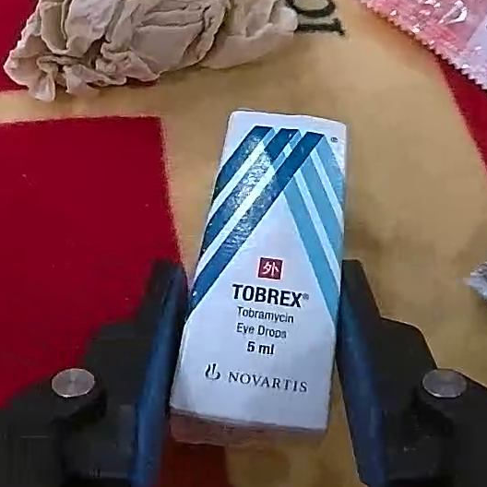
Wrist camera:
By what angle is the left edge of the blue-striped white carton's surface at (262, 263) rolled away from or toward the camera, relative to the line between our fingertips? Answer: 2 deg toward.
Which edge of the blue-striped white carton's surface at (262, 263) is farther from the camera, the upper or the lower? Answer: Upper.
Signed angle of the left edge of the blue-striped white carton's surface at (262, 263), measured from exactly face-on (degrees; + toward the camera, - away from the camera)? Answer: 4
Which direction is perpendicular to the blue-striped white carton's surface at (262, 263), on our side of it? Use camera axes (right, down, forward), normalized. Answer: x=0.03, y=-0.47, z=-0.88
